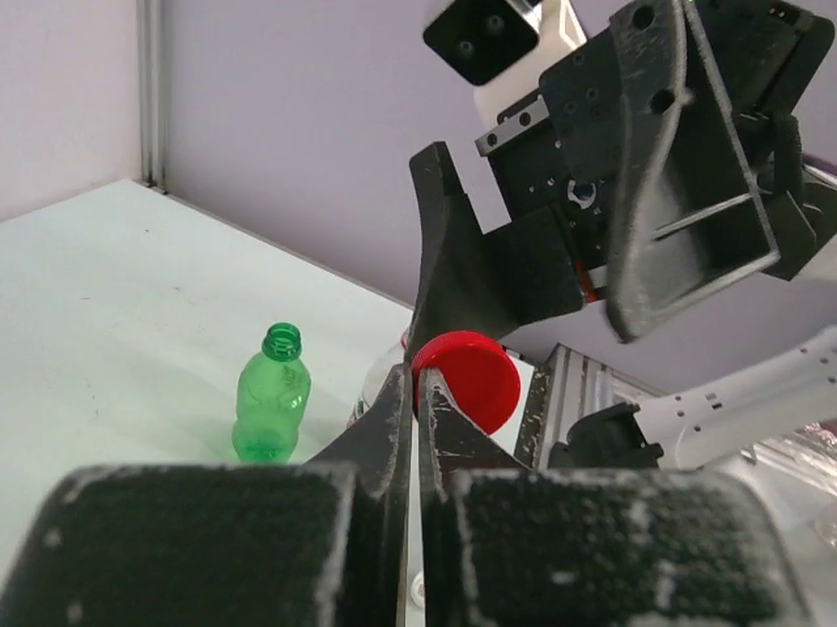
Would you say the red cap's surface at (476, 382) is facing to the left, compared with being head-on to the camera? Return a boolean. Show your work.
Normal (right, down, forward): (0.09, 0.33, -0.94)
Result: False
